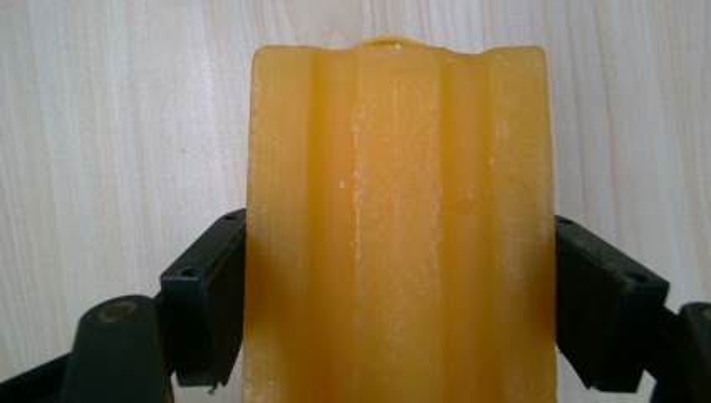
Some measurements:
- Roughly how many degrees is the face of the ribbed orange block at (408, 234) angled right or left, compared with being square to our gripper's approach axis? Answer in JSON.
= {"direction": "left", "degrees": 3}
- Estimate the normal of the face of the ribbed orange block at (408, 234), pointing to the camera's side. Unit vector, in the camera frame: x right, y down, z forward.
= [-0.03, -0.06, -1.00]
